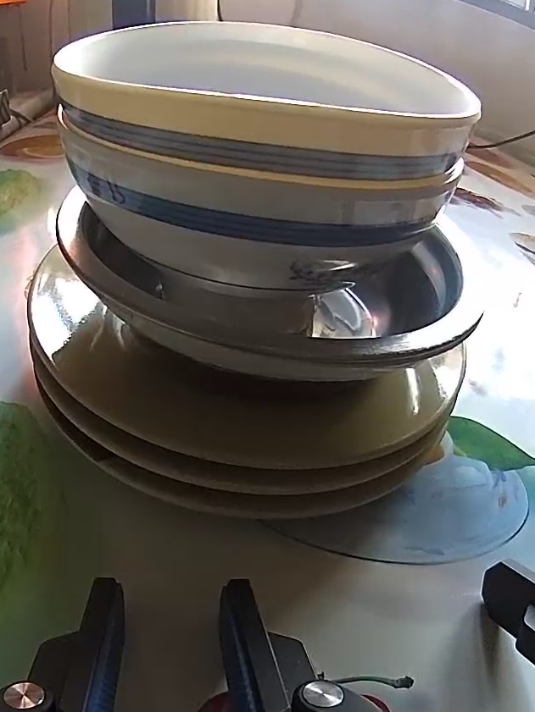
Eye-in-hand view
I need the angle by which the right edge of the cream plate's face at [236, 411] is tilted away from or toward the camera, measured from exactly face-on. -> Away by 9°.
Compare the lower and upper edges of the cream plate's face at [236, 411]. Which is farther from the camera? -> Upper.
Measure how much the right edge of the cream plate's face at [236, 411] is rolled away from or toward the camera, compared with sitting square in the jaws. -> 0°.
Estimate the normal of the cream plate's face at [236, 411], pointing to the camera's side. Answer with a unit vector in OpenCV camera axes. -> x=0.16, y=-0.74, z=-0.66
